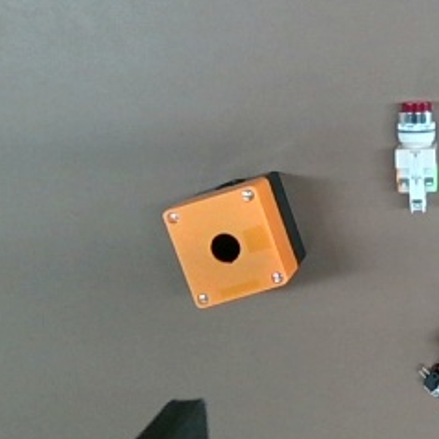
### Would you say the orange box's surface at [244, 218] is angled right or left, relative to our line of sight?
Left.

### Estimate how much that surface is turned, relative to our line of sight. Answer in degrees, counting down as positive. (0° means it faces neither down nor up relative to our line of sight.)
15

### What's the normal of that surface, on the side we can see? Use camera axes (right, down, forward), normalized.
x=-0.31, y=0.25, z=-0.92

